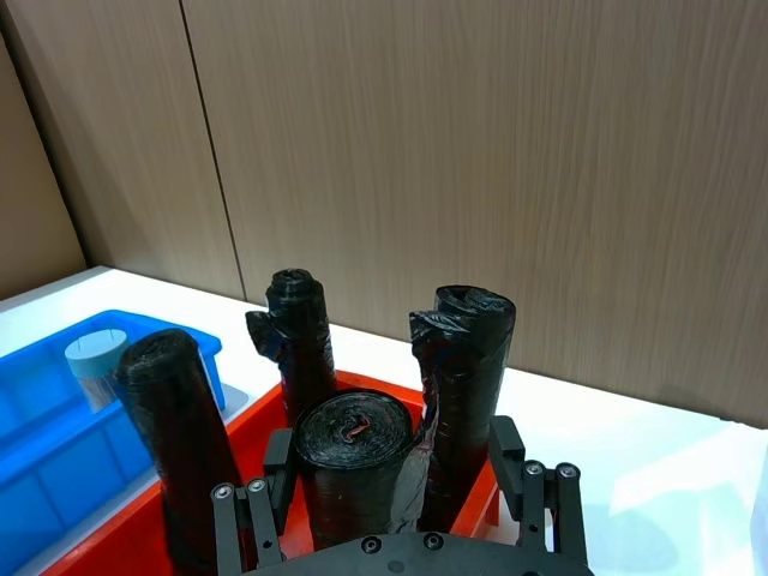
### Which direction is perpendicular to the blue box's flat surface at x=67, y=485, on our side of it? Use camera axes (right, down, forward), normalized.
(0.88, 0.20, -0.44)

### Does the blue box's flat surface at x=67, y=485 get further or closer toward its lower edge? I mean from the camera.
Further

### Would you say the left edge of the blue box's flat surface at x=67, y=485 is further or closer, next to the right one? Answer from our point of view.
Closer

